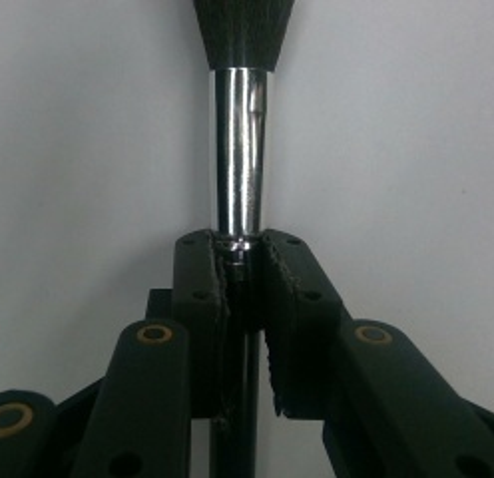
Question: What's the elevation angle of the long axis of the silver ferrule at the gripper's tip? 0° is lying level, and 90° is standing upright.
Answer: 4°

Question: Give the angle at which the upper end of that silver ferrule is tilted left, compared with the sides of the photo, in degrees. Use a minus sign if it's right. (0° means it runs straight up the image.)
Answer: -2

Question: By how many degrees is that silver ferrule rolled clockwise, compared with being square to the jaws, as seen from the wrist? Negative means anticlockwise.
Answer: 0

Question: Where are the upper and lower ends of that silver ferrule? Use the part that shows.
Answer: (x=241, y=68) and (x=236, y=250)

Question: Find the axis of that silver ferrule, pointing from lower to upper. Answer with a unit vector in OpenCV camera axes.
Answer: [0.03, -0.97, -0.23]

